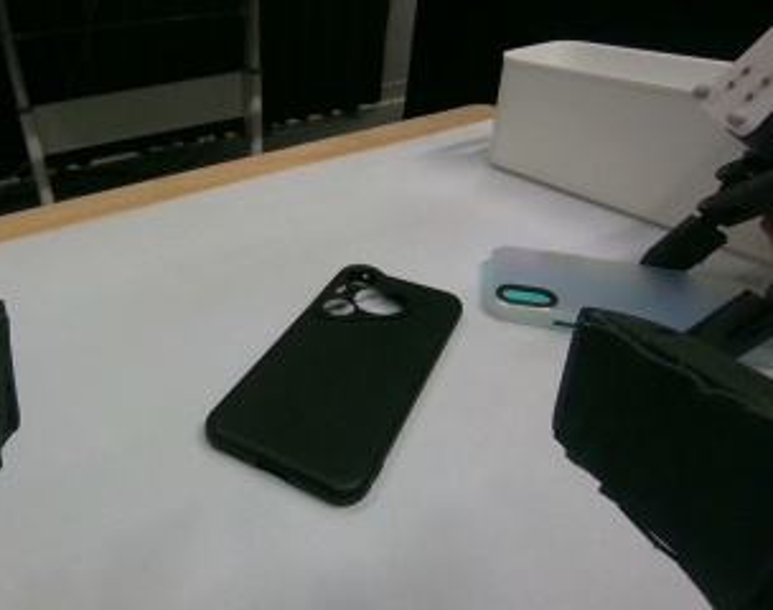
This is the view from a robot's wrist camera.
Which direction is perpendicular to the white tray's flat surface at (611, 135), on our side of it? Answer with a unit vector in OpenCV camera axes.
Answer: [-0.72, 0.37, -0.59]
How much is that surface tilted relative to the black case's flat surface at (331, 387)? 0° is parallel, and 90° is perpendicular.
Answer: 86°
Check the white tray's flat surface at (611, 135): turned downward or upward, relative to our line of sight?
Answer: down
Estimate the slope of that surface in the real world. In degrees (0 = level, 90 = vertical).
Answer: 87°
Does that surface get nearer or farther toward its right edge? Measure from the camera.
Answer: nearer
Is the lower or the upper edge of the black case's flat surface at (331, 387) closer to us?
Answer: lower
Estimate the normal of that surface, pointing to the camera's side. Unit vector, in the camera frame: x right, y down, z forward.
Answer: [0.13, -0.81, -0.56]
